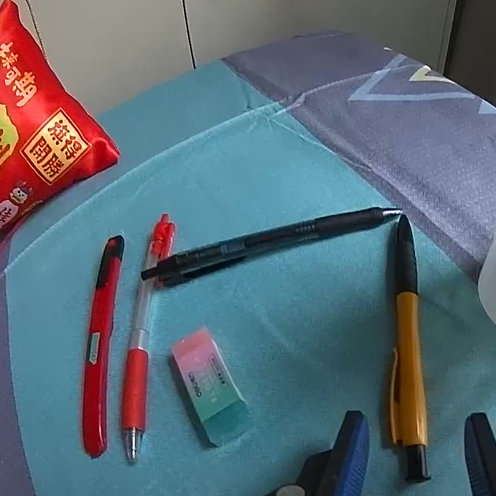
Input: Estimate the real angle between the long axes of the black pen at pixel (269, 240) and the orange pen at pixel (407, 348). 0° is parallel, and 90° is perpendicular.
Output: 68 degrees
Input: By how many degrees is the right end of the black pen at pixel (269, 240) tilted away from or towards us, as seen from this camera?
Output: 0 degrees
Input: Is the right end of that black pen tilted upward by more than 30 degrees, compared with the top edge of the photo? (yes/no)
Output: no
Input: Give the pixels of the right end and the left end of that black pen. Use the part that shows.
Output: (401, 211) and (141, 280)
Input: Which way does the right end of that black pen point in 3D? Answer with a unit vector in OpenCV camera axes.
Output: (0.97, -0.25, -0.05)
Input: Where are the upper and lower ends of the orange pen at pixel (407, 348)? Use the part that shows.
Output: (405, 215) and (410, 481)
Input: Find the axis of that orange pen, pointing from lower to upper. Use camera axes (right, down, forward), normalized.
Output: (0.23, -0.74, 0.63)
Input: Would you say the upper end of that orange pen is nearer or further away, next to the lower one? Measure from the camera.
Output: further away
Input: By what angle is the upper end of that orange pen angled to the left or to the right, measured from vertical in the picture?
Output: 1 degree to the left
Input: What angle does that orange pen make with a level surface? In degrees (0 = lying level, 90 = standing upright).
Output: 1 degree
